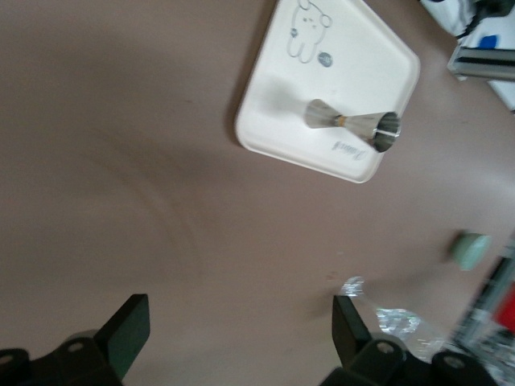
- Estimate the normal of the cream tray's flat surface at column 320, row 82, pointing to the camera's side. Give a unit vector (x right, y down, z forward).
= (0.56, 0.38, -0.74)
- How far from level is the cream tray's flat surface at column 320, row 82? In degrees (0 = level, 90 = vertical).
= 0°
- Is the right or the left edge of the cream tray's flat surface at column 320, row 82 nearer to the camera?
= left
